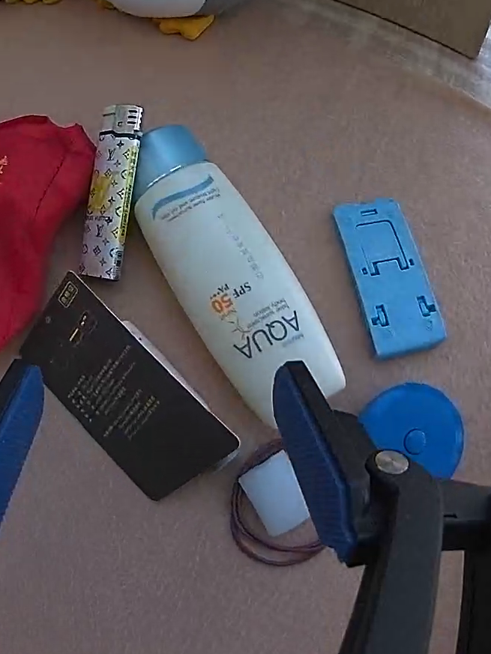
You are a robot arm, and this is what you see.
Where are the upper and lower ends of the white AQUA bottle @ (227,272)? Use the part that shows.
(139,137) and (311,408)
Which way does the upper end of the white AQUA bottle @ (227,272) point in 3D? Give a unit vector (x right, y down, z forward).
[-0.52, -0.84, 0.17]
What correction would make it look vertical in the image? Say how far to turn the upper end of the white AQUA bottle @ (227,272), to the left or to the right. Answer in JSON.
{"turn": "right", "degrees": 33}
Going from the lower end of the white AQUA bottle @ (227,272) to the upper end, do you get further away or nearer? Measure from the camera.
further away
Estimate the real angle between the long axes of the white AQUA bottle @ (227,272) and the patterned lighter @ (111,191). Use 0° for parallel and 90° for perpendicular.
42°
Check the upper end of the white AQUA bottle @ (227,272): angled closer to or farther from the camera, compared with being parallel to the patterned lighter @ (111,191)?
farther
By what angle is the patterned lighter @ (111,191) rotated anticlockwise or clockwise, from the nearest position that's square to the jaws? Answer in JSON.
{"direction": "clockwise", "degrees": 8}
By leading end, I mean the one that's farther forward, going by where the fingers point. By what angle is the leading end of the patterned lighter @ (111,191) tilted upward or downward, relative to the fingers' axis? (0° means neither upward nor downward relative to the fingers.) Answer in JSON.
{"direction": "up", "degrees": 72}
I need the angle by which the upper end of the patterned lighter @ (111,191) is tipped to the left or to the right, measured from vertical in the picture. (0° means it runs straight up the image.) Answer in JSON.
{"direction": "right", "degrees": 9}
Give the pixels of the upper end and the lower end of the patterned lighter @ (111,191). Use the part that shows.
(125,103) and (99,279)
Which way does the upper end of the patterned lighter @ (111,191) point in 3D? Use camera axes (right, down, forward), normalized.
[0.14, -0.99, -0.08]
